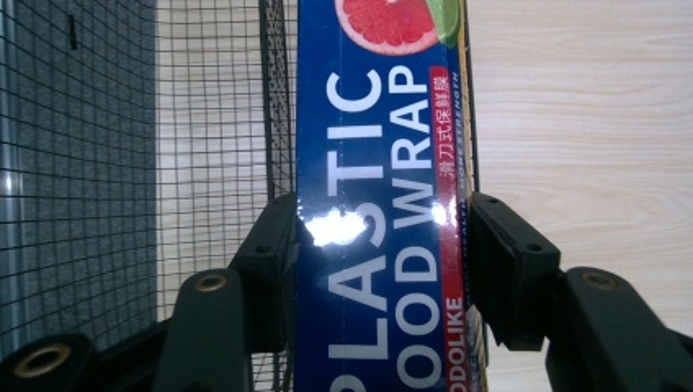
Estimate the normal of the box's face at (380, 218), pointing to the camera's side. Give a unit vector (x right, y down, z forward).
(-0.09, -0.16, -0.98)
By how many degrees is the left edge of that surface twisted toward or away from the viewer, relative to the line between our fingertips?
5 degrees away
